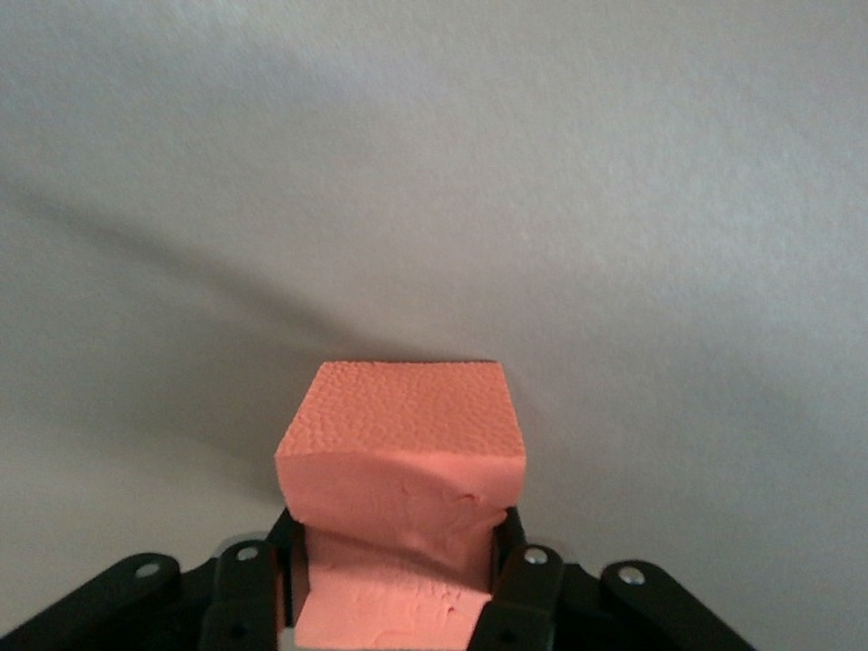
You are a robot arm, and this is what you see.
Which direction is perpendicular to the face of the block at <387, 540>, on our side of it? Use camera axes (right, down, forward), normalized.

[0.00, 0.30, -0.95]

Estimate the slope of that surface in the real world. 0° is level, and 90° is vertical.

1°

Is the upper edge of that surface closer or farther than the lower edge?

closer

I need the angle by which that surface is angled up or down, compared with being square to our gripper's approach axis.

13° down

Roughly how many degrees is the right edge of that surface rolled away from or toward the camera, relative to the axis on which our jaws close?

0°

